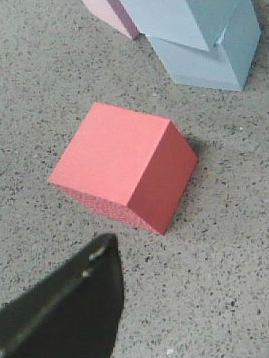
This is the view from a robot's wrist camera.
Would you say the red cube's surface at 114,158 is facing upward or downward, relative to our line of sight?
Upward
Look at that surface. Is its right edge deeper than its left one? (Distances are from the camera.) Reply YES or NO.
NO
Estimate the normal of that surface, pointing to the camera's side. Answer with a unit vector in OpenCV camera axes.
(-0.40, -0.40, -0.82)
